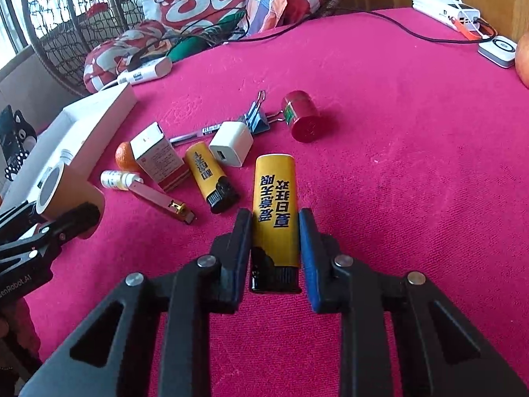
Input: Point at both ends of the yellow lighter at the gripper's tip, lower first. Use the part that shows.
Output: (275, 293) and (275, 154)
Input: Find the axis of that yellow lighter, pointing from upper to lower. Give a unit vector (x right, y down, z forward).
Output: x=-0.02, y=0.86, z=-0.50
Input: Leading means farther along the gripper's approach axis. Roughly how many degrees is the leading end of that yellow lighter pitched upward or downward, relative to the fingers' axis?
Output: up by 34°
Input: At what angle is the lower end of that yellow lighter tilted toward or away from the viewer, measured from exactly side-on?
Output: toward by 27°
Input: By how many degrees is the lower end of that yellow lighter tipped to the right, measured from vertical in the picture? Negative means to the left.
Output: 0
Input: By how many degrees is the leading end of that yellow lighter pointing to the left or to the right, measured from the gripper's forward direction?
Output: 0°
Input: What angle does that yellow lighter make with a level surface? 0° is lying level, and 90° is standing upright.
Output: 2°
